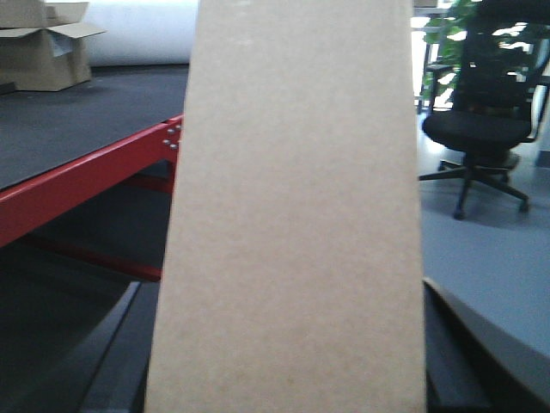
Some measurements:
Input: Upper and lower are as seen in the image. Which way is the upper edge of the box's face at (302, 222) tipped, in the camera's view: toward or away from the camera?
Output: away
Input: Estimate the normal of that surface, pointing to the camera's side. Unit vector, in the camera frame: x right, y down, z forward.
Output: (-0.04, -0.19, -0.98)
